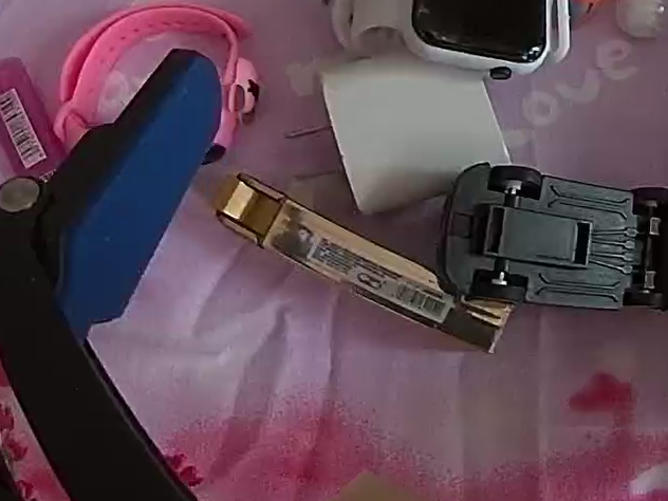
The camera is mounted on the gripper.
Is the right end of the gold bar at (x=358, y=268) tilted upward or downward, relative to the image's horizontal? Down.
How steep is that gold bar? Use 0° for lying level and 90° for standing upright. 3 degrees.
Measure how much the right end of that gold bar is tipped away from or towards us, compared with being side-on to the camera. 7 degrees towards.
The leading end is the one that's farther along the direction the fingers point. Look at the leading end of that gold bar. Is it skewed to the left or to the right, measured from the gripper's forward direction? Left.
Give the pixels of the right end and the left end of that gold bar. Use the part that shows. (x=499, y=335) and (x=223, y=186)
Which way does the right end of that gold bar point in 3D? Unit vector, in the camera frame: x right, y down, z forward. [0.85, 0.49, -0.17]
